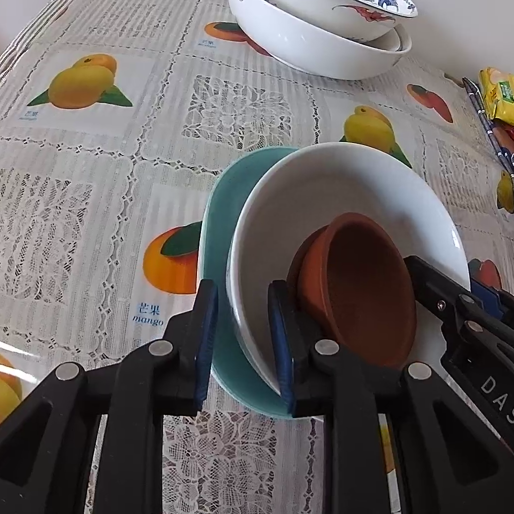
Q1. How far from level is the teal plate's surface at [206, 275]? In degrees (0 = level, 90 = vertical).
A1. 2 degrees

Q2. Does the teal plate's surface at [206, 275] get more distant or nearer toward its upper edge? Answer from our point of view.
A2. more distant

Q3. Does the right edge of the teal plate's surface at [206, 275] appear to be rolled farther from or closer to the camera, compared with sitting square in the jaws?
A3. farther from the camera

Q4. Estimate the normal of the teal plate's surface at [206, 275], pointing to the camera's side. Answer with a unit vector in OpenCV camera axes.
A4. (0.25, -0.31, -0.92)

